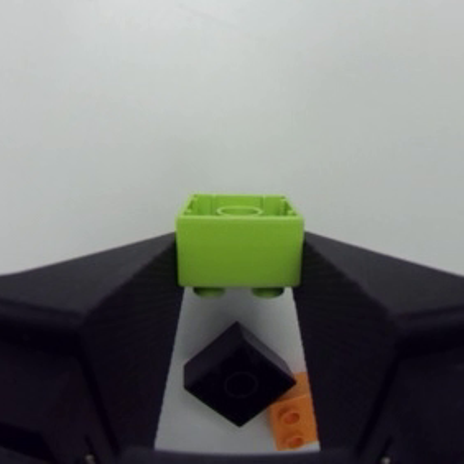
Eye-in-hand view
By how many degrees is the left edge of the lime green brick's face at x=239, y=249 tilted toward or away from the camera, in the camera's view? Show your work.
Normal (right, down, forward): (0.02, 0.32, -0.95)
Result: 2 deg toward
